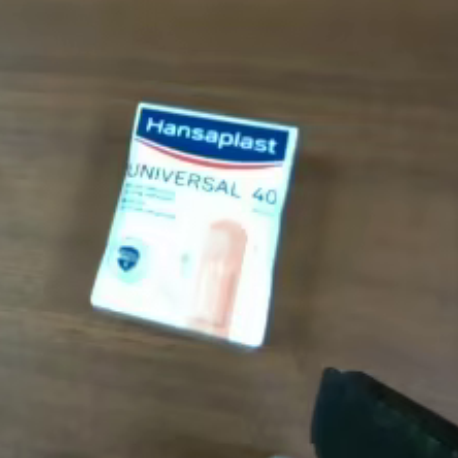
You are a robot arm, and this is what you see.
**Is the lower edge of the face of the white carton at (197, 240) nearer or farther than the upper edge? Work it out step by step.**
Normal (right, down, forward): (0.09, -0.20, -0.98)
Result: Nearer.

